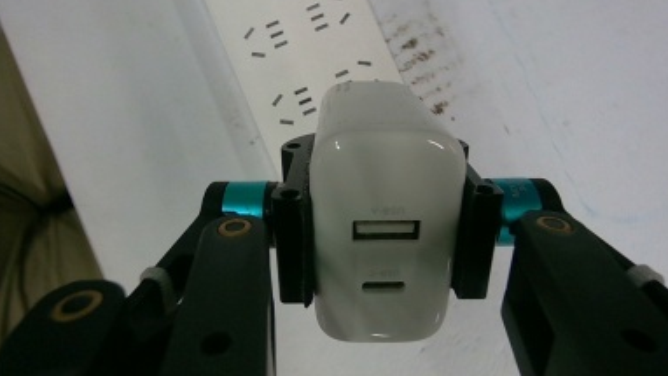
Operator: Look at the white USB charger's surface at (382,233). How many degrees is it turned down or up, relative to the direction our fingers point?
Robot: 2 degrees down.
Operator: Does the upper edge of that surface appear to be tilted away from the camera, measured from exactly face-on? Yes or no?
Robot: No.
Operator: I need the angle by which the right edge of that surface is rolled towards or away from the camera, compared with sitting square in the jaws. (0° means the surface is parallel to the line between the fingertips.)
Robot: 0 degrees.
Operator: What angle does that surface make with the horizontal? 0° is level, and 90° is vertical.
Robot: 21 degrees.
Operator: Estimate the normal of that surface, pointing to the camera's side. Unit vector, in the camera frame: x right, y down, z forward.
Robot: (0.00, 0.39, -0.92)
